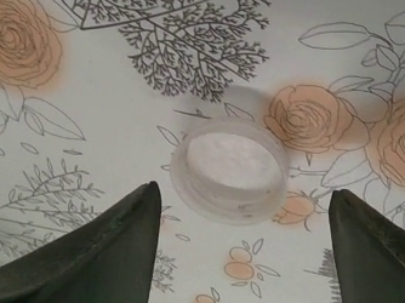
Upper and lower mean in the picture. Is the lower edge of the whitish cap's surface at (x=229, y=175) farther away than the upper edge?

yep

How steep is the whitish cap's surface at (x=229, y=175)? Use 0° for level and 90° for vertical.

1 degree

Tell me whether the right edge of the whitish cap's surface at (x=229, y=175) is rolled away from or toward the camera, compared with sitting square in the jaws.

toward

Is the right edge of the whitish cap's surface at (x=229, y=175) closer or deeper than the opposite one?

closer

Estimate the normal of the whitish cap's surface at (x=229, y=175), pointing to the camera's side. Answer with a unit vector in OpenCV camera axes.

x=-0.28, y=0.57, z=-0.77

